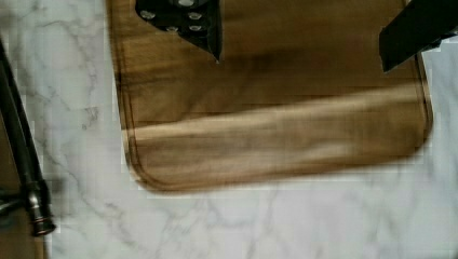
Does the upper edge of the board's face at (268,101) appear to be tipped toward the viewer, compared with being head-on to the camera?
no
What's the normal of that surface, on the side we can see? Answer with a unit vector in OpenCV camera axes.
x=-0.02, y=-0.07, z=-1.00
